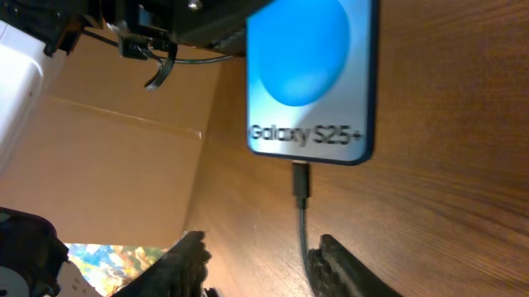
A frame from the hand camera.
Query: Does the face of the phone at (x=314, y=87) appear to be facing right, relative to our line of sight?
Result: No
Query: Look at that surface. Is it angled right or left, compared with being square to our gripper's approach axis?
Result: Left
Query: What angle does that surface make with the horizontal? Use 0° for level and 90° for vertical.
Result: 26 degrees
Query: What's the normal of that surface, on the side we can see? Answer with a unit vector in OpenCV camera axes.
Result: [-0.65, 0.07, -0.76]
